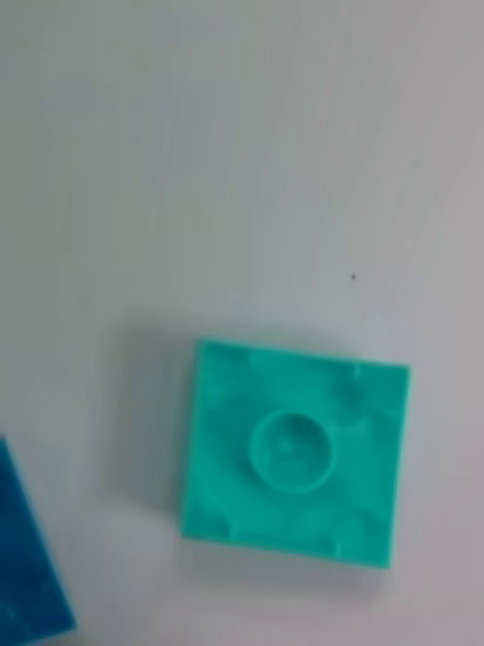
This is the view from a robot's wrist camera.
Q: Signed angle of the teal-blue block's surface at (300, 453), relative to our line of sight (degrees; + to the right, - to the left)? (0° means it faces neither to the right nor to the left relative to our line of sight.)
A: 11
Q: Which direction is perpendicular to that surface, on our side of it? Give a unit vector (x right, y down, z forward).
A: (0.15, 0.04, -0.99)
